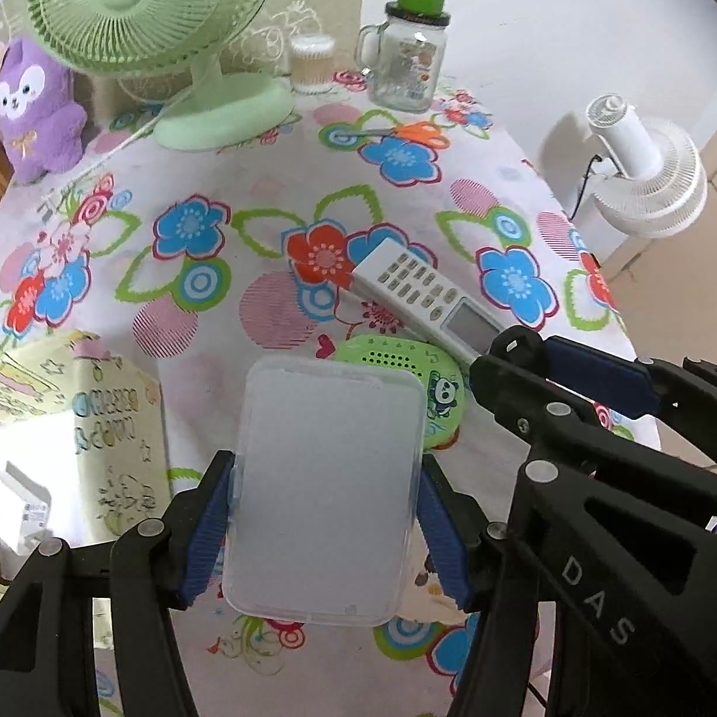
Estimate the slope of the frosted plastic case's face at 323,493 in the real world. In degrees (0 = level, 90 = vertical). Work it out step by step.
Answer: Normal (right, down, forward): [0.12, -0.24, -0.96]
Up: [0.10, -0.35, -0.93]
Result: 6 degrees
